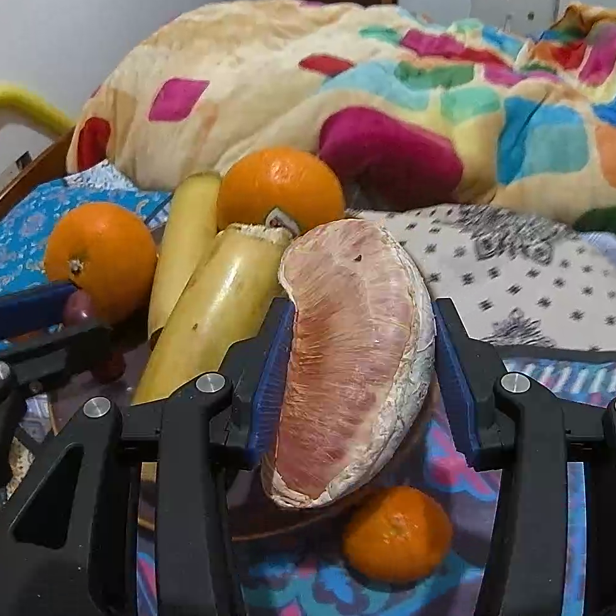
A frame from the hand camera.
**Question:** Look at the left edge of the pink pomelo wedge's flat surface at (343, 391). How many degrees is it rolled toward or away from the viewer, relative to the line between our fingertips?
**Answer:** away from the viewer by 23 degrees

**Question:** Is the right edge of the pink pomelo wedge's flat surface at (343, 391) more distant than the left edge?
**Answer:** no

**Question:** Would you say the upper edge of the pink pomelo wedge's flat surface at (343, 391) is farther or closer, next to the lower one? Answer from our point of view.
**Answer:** farther

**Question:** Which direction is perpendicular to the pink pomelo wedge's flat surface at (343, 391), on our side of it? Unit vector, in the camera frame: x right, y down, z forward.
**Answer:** (-0.48, -0.43, -0.76)

